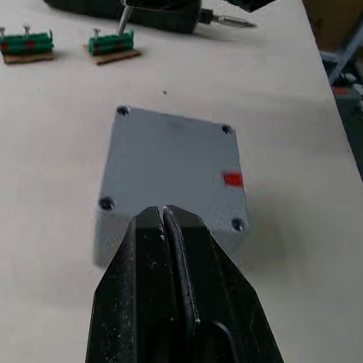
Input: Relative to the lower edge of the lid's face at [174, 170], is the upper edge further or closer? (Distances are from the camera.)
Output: further
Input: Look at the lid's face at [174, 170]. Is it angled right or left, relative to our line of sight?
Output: right
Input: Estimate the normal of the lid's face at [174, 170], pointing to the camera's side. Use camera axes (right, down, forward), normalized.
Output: x=0.25, y=-0.61, z=-0.75
